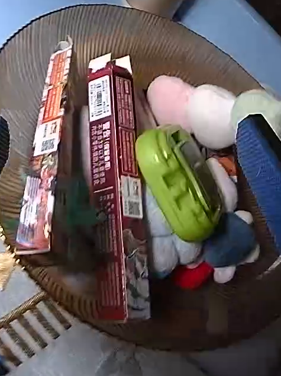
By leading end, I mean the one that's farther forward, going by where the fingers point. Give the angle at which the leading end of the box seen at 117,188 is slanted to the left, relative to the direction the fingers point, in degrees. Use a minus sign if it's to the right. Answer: 5
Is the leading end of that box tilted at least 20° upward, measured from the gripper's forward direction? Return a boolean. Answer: True
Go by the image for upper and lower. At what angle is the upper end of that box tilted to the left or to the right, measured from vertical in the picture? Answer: 5° left.
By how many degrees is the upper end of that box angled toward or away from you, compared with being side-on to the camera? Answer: 21° away.
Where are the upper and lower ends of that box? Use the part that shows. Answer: 107,54 and 129,320
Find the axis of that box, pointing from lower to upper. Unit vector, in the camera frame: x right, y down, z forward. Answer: (-0.10, -0.95, 0.30)
